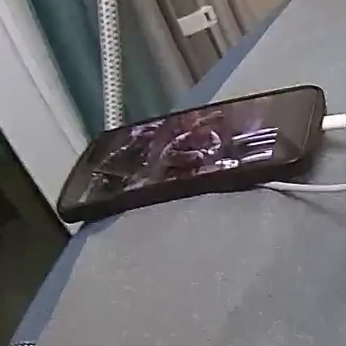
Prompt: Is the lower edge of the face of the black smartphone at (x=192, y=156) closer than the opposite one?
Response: Yes.

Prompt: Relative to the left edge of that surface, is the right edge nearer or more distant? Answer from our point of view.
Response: Nearer.

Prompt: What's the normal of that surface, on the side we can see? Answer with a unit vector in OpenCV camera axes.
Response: [-0.38, -0.76, -0.53]

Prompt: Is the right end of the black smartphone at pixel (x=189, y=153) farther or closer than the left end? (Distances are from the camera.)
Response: Closer.

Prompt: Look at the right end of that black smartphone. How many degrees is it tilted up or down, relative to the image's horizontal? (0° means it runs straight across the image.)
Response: Up by 15 degrees.

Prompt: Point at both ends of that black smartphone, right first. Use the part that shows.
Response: (x=328, y=122) and (x=53, y=194)

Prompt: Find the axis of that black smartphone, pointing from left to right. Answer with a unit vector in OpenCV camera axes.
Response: [0.91, -0.20, -0.36]

